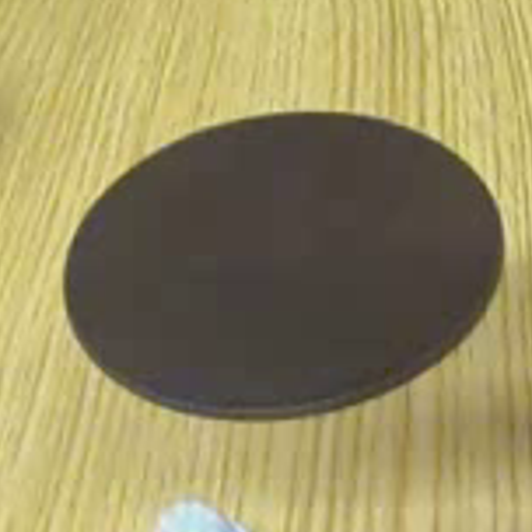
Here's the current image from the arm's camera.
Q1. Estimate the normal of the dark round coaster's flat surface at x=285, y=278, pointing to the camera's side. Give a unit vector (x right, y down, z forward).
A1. [-0.15, -0.69, -0.71]

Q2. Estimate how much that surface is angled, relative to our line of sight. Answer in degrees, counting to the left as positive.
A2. 11

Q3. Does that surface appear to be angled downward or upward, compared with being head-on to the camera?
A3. upward

